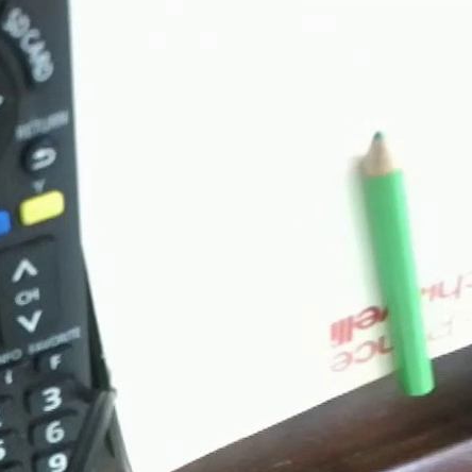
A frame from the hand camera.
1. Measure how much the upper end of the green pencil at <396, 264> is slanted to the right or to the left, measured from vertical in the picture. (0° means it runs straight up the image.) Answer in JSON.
{"direction": "left", "degrees": 10}
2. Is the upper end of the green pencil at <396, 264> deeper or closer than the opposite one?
closer
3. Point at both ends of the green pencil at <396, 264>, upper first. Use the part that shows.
<374, 133> and <418, 395>
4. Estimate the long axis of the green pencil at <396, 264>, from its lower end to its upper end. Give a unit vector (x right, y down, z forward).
[-0.24, -0.78, -0.58]
